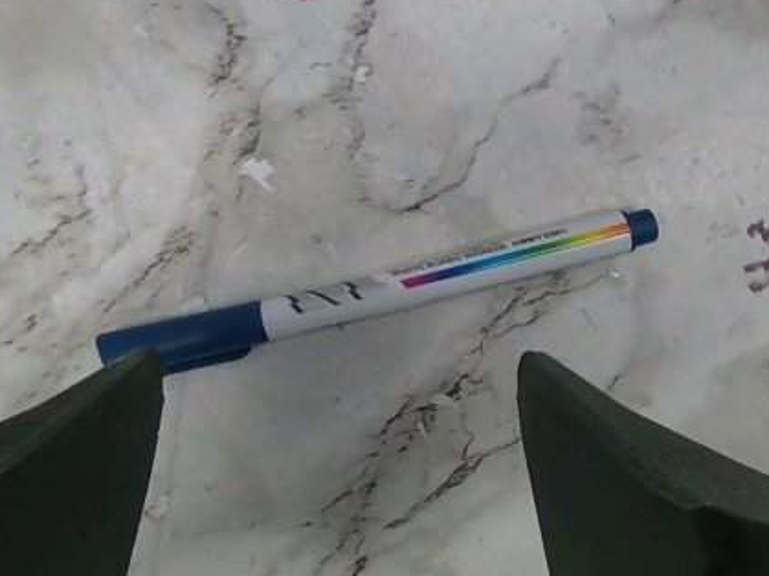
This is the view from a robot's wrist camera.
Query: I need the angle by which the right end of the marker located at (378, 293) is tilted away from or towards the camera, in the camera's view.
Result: away by 1°
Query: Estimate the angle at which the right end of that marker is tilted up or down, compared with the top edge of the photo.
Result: up by 14°
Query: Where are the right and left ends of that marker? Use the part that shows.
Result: (656, 221) and (101, 364)
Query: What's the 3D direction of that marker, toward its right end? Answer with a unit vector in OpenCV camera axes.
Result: x=0.97, y=-0.25, z=0.03
